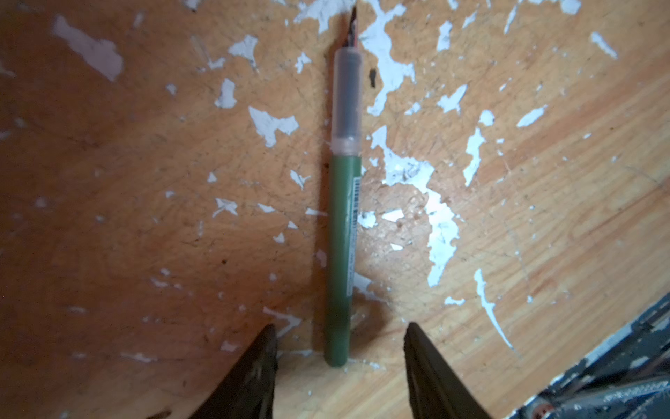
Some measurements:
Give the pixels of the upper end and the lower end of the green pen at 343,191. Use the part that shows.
350,6 and 337,366
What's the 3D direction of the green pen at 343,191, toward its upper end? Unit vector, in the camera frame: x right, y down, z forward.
x=0.03, y=-0.98, z=-0.20
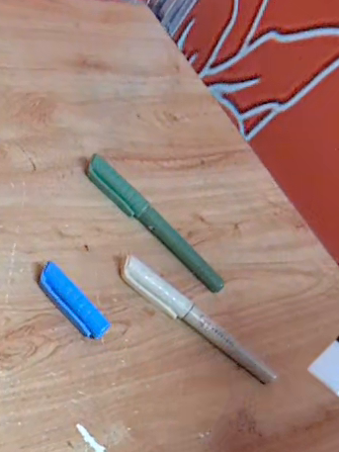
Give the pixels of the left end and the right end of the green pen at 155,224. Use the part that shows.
88,160 and 222,289
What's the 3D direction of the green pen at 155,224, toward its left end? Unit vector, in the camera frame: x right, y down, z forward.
x=-0.74, y=-0.68, z=0.01
